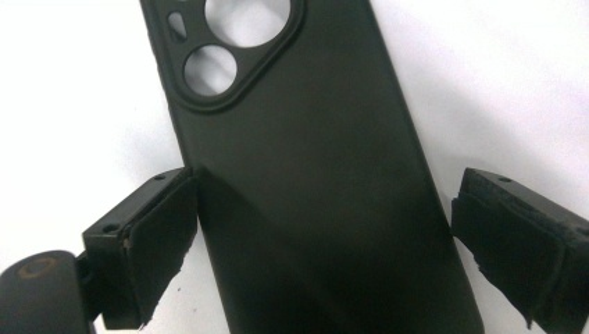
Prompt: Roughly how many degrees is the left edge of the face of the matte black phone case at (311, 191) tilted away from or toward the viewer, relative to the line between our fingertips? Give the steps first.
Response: Normal (right, down, forward): x=-0.03, y=0.00, z=-1.00
Line between the fingertips: x=1.00, y=0.01, z=0.01
Result: Away from the viewer by 2°

